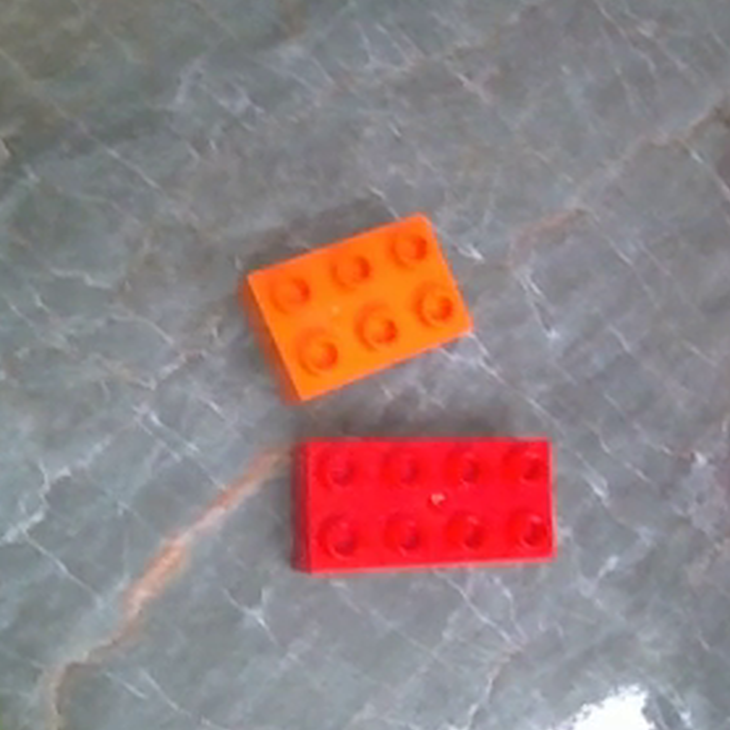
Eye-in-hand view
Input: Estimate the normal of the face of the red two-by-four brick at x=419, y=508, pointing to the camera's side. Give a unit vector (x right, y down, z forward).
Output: [0.25, -0.16, -0.96]
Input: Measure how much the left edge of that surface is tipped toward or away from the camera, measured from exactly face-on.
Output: 17 deg toward
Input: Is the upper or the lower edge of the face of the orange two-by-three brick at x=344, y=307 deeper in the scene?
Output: upper
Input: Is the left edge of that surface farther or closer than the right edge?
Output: closer
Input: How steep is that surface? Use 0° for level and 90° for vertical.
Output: 2 deg
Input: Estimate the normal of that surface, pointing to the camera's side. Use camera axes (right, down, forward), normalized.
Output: [0.23, -0.14, -0.96]
